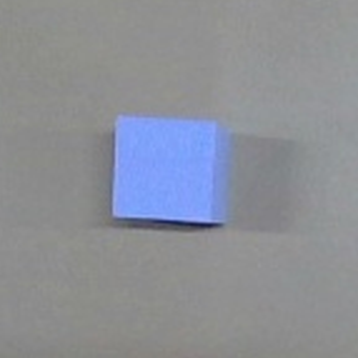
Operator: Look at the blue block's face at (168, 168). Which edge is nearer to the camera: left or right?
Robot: right
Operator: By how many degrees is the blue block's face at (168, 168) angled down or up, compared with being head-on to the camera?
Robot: 4° up
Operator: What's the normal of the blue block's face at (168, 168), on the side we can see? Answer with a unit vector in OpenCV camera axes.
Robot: (-0.20, -0.07, -0.98)
